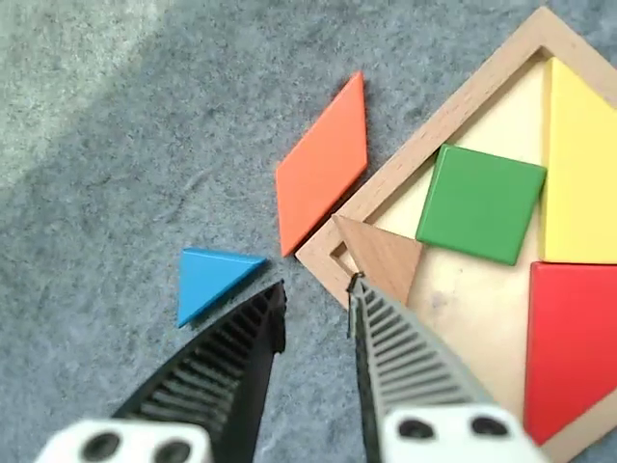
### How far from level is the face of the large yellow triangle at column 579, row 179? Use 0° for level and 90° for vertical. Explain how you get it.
Normal (right, down, forward): (-0.18, 0.06, -0.98)
Up: (-0.21, 0.08, -0.97)
Result: 2°.

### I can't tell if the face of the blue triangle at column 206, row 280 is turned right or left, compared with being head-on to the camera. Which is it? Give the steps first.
Normal (right, down, forward): (-0.20, 0.08, -0.98)
Result: Left.

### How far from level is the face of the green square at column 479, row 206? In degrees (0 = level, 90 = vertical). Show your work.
Normal (right, down, forward): (-0.20, 0.07, -0.98)
Up: (-0.21, 0.08, -0.97)
Result: 1°.

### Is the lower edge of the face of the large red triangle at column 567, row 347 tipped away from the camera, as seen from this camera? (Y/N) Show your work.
Normal (right, down, forward): (-0.20, 0.11, -0.97)
Result: Y

